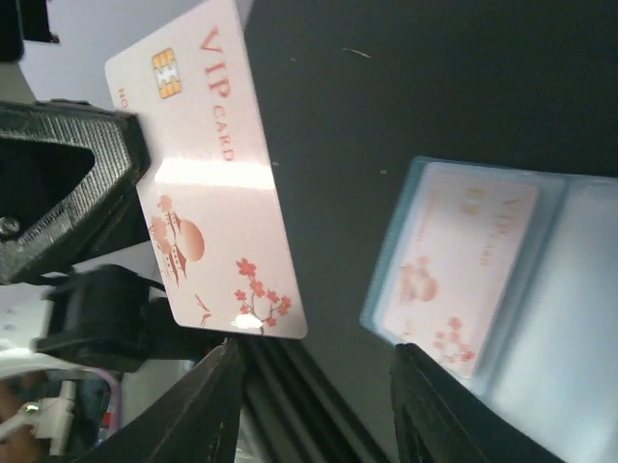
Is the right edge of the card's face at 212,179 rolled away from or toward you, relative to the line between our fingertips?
toward

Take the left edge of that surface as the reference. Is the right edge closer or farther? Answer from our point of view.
closer

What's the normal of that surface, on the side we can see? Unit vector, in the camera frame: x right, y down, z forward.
[-0.52, 0.25, -0.82]

